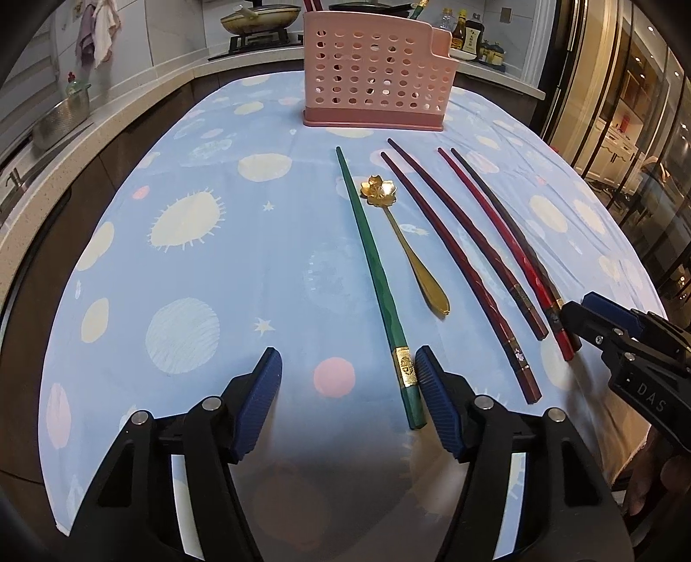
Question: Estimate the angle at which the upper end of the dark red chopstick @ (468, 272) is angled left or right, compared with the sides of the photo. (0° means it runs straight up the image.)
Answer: Left by 32°

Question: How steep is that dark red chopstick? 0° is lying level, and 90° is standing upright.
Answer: 1°

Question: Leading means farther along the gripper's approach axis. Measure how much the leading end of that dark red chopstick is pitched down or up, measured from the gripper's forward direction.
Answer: Up by 40°

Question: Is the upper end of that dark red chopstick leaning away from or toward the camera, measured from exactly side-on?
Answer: Away

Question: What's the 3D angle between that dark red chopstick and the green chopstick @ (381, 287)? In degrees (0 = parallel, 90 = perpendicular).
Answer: 7°

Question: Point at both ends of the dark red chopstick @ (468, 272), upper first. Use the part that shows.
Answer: (381, 152) and (535, 402)

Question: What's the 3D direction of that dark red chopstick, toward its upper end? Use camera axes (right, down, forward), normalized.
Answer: [-0.28, -0.79, 0.55]

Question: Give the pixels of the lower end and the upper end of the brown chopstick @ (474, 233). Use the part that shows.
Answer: (544, 338) and (388, 139)

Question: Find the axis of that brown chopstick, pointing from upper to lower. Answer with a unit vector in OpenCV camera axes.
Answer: [0.32, 0.78, -0.53]

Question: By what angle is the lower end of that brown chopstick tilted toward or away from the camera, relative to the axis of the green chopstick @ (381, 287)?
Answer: Away by 7°

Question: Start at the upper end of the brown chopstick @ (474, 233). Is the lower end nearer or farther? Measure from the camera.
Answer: Nearer

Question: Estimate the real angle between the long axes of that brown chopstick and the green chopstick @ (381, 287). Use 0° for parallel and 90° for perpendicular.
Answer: 9°

